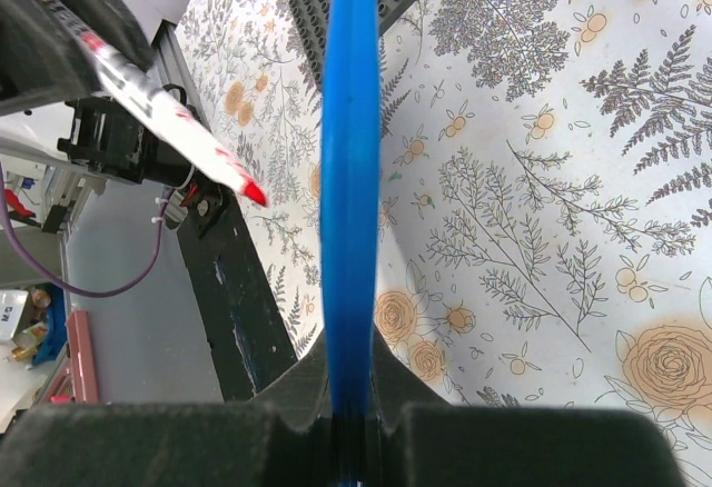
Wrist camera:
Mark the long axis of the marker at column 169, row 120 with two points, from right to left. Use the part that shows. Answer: column 264, row 207 and column 41, row 2
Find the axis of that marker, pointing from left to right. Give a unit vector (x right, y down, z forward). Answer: (0.72, 0.63, -0.31)
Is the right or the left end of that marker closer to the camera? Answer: The right end
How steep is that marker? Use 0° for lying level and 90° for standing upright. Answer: 21°
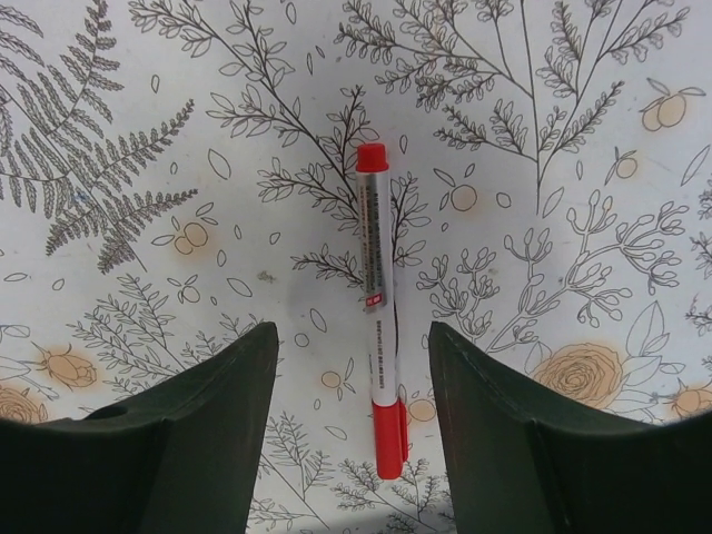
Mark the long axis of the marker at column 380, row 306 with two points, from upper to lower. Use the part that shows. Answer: column 369, row 143 and column 392, row 479
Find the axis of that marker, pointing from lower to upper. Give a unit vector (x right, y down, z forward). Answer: (-0.08, -0.90, -0.43)
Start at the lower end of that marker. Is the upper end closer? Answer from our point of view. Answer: Yes
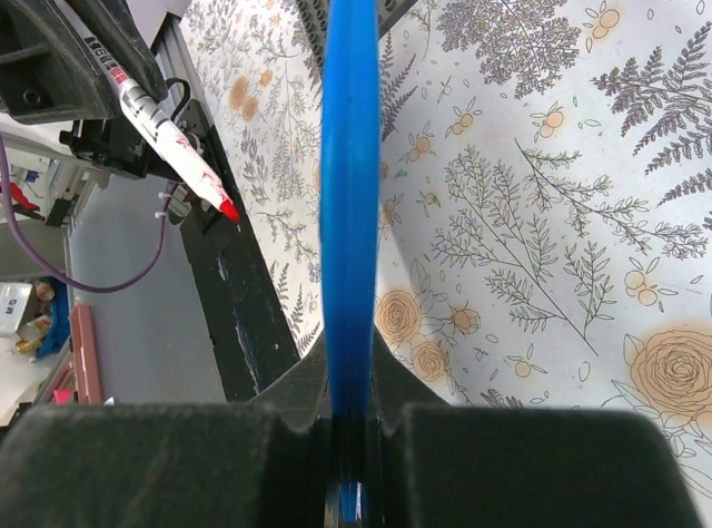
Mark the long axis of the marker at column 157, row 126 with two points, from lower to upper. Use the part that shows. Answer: column 234, row 223 and column 56, row 0
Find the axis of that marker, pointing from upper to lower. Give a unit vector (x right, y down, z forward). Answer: (0.63, 0.71, -0.32)
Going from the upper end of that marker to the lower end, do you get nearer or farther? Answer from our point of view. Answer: Nearer
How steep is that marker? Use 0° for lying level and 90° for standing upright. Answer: 17°
